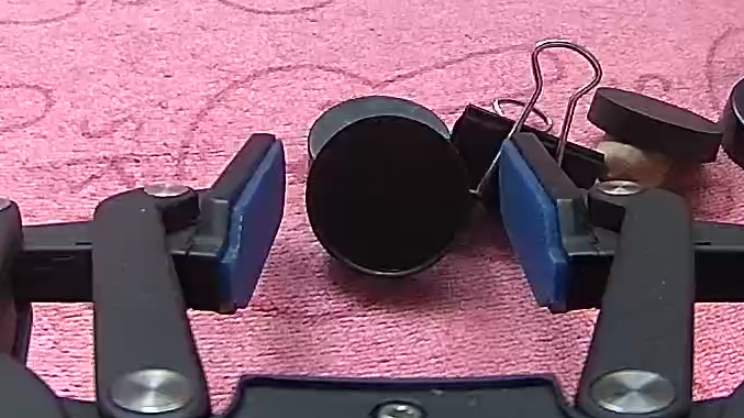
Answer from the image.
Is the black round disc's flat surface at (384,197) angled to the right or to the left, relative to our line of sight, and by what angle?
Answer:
3 degrees to the right.
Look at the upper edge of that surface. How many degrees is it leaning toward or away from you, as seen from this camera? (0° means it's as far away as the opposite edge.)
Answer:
24 degrees toward me.
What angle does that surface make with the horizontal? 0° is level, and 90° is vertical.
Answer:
67 degrees.
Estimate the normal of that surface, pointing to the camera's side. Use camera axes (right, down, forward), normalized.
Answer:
(0.03, 0.42, -0.91)
